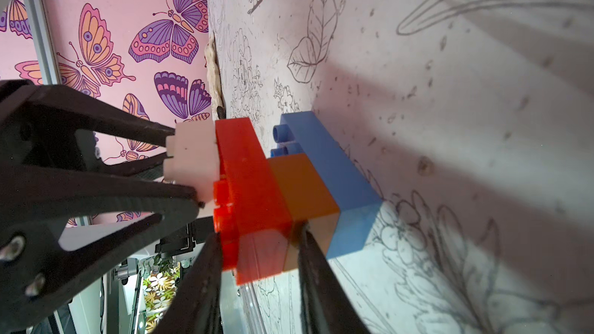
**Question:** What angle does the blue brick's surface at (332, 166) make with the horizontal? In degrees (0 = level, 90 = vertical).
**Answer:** 89 degrees

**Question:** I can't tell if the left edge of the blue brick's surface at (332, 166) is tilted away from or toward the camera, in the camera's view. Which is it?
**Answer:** toward

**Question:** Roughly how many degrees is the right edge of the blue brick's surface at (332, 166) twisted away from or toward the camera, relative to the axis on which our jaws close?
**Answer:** away by 4 degrees

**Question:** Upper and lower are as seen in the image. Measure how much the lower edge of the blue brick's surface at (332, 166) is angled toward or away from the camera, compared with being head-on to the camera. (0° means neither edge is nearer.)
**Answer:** toward by 48 degrees

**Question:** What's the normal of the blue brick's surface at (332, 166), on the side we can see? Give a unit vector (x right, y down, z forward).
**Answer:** x=0.15, y=-0.72, z=-0.68

